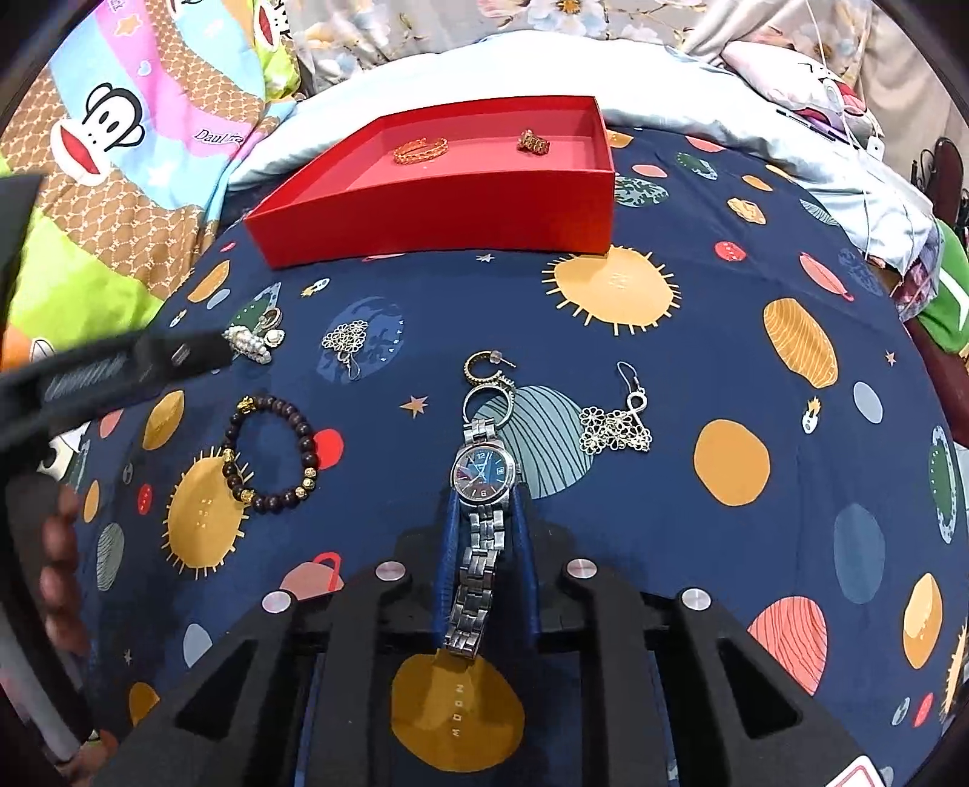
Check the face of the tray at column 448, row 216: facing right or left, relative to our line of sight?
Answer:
Left.
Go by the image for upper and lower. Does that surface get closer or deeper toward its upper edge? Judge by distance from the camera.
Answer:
Closer.
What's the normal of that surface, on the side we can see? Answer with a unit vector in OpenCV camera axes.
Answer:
(-0.20, 0.83, -0.52)
